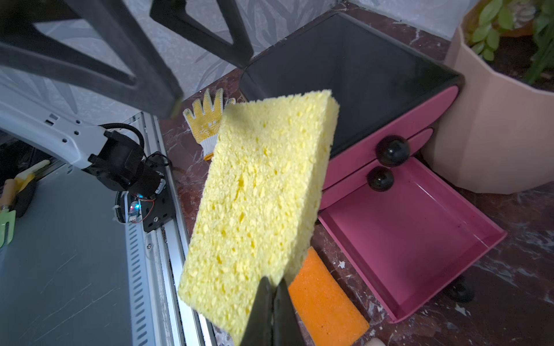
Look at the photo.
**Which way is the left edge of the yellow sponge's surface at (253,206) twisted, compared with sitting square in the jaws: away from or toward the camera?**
away

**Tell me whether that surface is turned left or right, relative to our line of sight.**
left

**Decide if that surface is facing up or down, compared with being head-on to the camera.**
up

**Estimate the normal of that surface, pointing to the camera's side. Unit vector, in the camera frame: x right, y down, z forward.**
(-0.54, -0.25, -0.81)

